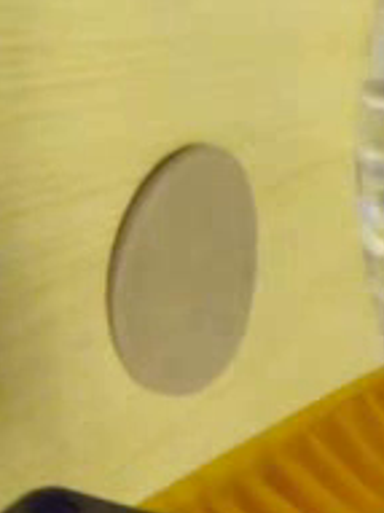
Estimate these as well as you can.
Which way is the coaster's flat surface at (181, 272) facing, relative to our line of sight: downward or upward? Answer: down
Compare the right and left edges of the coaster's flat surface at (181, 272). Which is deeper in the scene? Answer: right
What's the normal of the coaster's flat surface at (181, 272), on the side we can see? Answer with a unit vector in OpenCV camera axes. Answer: x=0.81, y=0.21, z=-0.54
